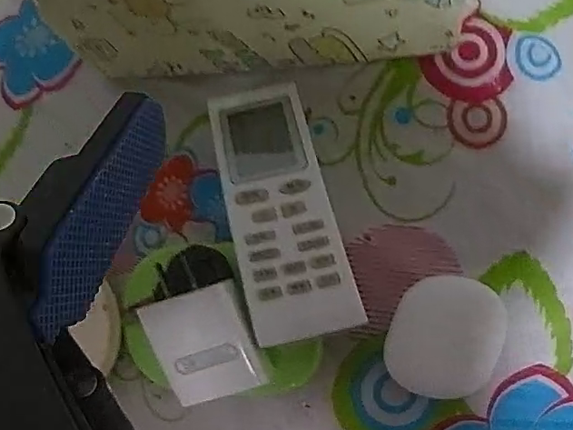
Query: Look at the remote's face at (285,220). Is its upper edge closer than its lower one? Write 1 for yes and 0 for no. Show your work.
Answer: Normal (right, down, forward): (-0.13, -0.34, -0.93)
Result: 0
